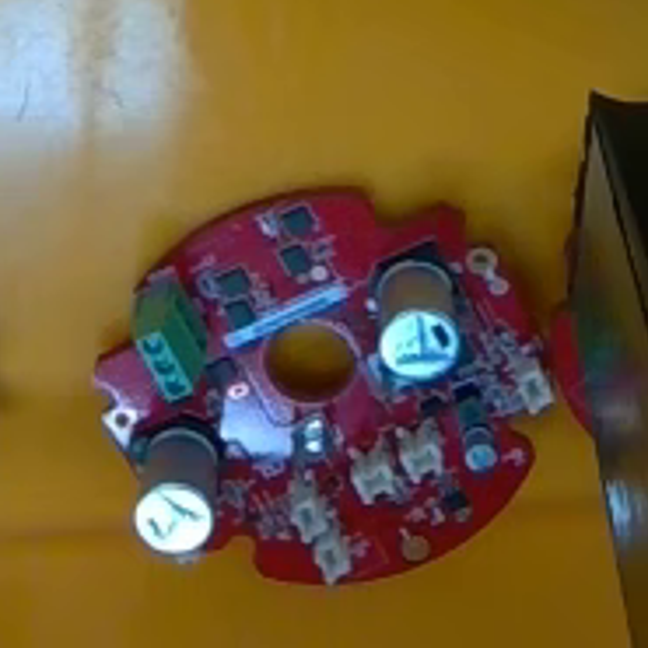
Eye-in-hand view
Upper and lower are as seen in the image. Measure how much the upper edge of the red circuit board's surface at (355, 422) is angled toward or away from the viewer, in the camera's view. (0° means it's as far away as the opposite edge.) Toward by 41°
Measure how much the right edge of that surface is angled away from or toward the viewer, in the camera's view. Toward by 1°
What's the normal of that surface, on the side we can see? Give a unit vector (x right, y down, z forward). [-0.03, 0.61, -0.79]
